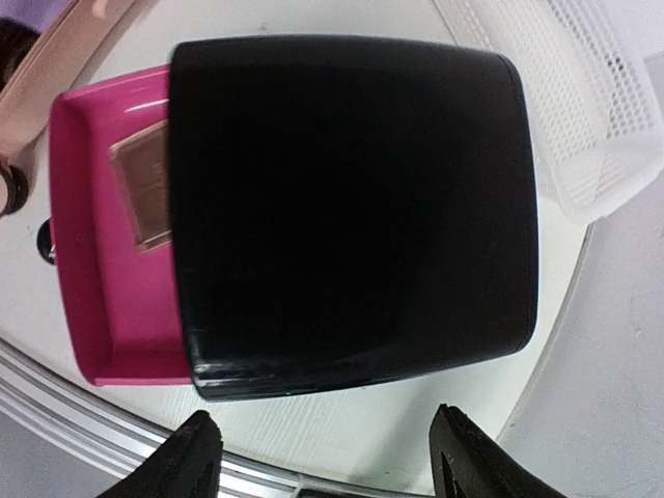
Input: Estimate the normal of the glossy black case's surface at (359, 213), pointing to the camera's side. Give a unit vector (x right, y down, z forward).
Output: (0.18, 0.06, -0.98)
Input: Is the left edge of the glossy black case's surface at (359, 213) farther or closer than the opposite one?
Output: Closer
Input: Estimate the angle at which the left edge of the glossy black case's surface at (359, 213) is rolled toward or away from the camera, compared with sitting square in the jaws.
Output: 9° toward the camera
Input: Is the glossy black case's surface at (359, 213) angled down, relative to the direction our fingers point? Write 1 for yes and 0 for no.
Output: 0
